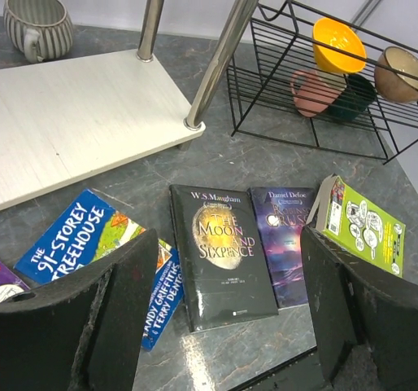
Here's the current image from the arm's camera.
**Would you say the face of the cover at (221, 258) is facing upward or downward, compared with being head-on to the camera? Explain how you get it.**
Normal (right, down, forward): (0.49, -0.45, -0.75)
Result: Up

